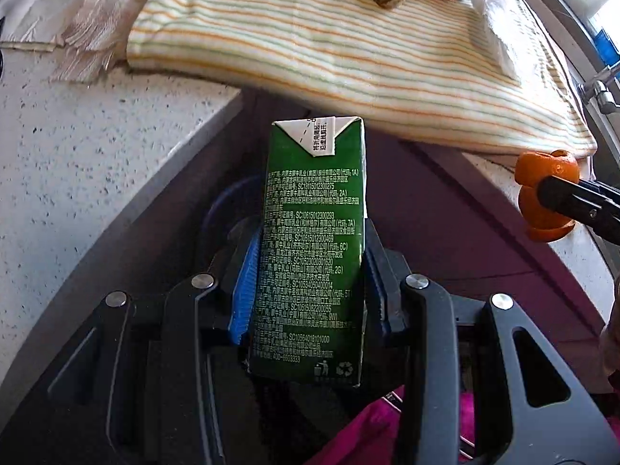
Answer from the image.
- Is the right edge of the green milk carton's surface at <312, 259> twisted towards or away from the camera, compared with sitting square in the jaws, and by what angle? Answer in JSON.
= {"direction": "towards", "degrees": 12}
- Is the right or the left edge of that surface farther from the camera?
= Left.
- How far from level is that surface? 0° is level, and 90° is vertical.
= 25 deg.
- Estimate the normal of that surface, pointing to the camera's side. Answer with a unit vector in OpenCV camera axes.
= x=-0.19, y=-0.16, z=-0.97
